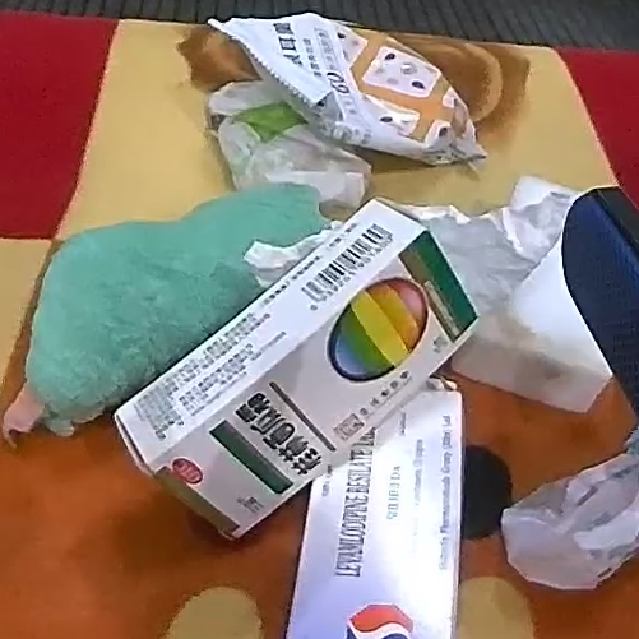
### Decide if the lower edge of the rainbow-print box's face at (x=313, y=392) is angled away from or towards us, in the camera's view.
Away from us

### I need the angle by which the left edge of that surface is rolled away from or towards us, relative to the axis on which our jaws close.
24 deg towards us

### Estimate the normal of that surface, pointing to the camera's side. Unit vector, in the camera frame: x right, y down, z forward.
[0.51, 0.45, -0.74]

